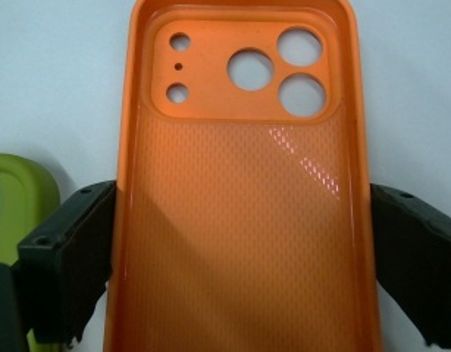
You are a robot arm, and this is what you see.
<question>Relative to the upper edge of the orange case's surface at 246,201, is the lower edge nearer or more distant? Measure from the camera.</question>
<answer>nearer</answer>
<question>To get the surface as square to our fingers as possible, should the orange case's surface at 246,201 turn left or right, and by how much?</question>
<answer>turn it right by 2°</answer>
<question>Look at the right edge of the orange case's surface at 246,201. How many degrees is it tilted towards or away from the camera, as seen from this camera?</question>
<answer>away by 5°</answer>
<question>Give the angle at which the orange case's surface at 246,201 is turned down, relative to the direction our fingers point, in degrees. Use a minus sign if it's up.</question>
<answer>-31</answer>
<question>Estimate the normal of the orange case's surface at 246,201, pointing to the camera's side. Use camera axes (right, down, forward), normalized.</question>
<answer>(0.03, -0.22, -0.98)</answer>
